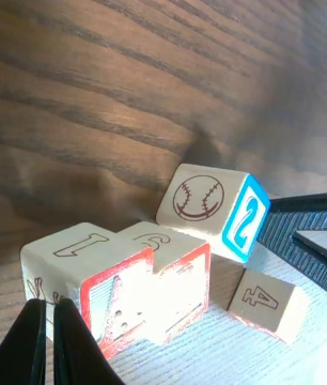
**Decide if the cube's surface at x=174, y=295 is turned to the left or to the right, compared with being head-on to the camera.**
Right

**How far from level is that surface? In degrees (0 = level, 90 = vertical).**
1°

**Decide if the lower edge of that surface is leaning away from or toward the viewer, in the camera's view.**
Away

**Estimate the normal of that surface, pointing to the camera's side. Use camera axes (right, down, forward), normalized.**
x=0.80, y=0.18, z=-0.58

